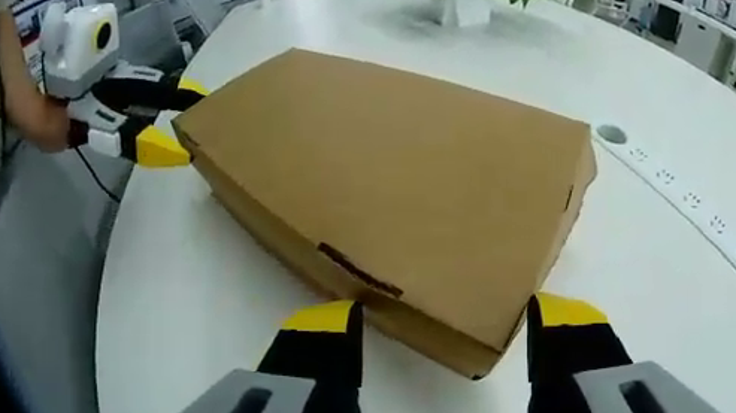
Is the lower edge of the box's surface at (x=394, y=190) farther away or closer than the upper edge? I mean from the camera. Closer
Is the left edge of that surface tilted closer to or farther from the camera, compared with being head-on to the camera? Farther
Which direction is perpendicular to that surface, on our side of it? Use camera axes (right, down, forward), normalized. (-0.18, -0.64, -0.74)
